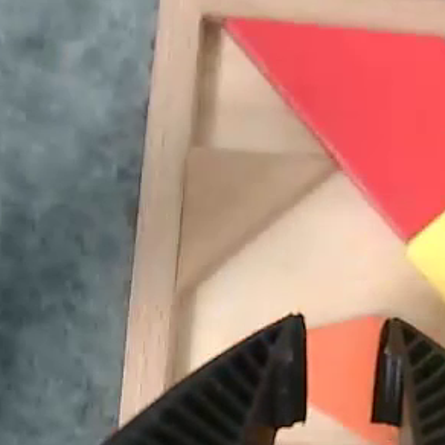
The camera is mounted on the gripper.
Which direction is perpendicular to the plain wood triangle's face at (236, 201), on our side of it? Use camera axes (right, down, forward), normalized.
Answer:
(-0.09, -0.07, -0.99)
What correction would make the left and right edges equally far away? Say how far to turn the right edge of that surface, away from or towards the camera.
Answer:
Turn it 4 degrees away from the camera
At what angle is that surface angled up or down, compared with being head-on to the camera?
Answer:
6 degrees up
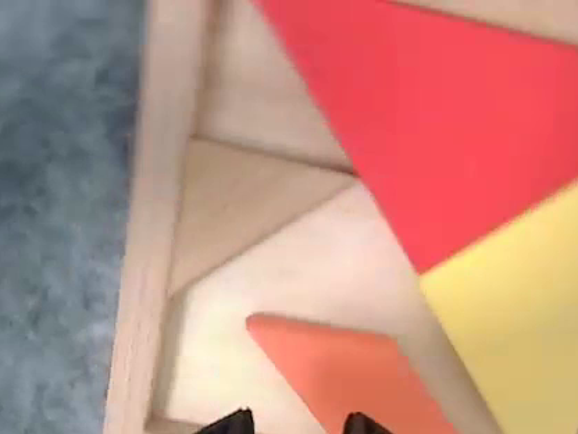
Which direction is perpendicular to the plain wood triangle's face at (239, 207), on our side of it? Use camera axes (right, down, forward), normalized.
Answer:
(0.03, 0.21, -0.98)
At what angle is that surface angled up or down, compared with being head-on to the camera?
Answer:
11 degrees down
